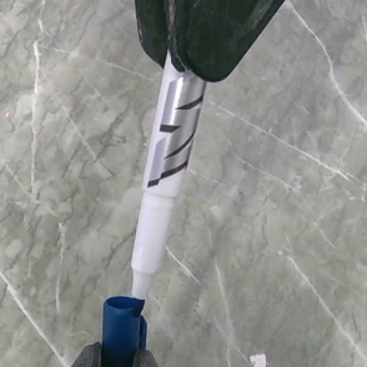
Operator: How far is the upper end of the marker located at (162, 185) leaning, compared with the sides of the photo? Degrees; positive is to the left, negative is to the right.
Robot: -12
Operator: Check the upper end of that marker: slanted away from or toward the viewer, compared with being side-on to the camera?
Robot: toward
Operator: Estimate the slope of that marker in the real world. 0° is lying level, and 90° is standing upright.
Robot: 43 deg
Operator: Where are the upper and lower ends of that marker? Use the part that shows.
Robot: (189, 60) and (138, 298)
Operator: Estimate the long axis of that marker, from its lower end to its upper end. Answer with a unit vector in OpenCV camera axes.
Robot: x=0.22, y=-0.94, z=-0.27
